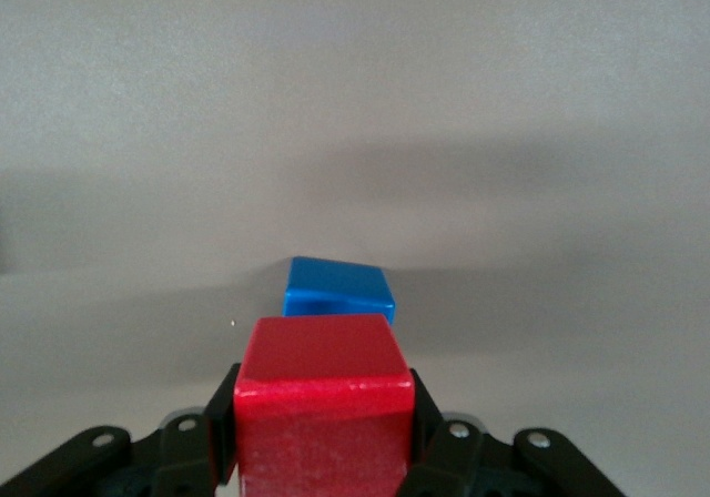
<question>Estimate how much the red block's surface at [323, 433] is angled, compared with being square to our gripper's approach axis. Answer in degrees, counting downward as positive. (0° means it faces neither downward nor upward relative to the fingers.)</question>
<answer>4</answer>
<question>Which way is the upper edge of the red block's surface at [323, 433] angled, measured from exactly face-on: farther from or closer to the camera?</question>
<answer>closer</answer>
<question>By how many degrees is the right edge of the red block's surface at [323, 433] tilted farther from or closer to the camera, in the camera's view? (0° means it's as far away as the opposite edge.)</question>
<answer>2 deg farther</answer>
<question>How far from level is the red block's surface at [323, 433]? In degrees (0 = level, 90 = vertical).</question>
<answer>5 deg</answer>
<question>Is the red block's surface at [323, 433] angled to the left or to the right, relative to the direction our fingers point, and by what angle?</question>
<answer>5 deg right</answer>
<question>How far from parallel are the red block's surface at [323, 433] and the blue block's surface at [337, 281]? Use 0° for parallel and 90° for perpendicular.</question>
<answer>82 deg</answer>
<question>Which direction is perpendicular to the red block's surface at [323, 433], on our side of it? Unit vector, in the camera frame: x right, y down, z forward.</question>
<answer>[0.09, 0.21, -0.97]</answer>
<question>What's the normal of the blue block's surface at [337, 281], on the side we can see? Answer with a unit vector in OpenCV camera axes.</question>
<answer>[0.16, -0.93, -0.33]</answer>
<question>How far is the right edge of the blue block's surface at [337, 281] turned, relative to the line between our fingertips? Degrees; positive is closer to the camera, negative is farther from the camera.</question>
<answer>-10</answer>
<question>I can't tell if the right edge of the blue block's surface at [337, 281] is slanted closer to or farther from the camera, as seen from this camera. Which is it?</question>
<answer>farther</answer>
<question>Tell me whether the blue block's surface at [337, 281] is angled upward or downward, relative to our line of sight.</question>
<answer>up</answer>
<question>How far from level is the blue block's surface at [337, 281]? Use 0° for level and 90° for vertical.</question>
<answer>87 deg</answer>
